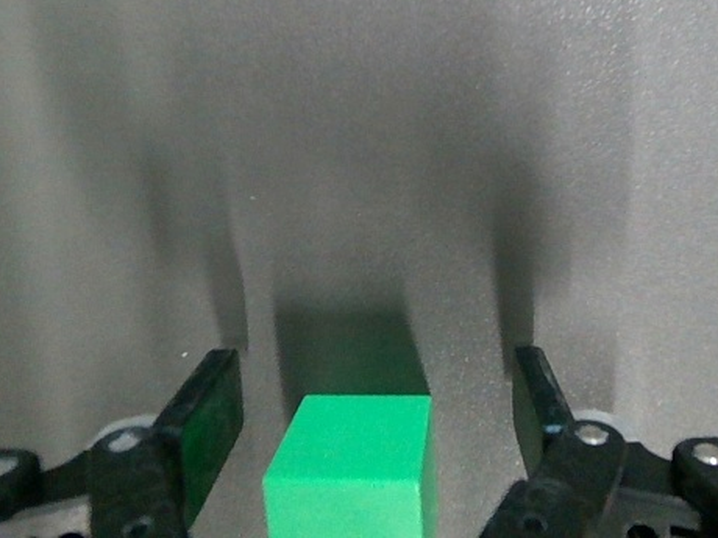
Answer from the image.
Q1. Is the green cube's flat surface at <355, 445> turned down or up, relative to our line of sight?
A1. up

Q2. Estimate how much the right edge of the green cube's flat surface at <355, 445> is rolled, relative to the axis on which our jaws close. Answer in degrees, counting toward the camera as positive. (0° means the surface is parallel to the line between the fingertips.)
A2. 1

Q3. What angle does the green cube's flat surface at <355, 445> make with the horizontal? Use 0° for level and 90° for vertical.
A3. 88°

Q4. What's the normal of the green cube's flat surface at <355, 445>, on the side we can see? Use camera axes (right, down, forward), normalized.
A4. [-0.06, -0.94, -0.35]

